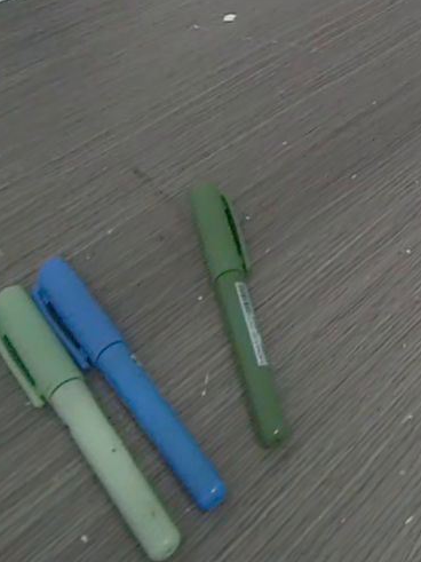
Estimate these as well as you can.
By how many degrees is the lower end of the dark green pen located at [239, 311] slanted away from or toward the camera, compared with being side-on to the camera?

Toward the camera by 38 degrees

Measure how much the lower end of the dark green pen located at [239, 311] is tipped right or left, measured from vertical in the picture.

Right by 14 degrees

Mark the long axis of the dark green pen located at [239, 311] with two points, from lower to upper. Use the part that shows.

[274, 446] and [206, 182]

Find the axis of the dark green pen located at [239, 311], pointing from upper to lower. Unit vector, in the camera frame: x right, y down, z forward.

[0.22, 0.74, -0.63]

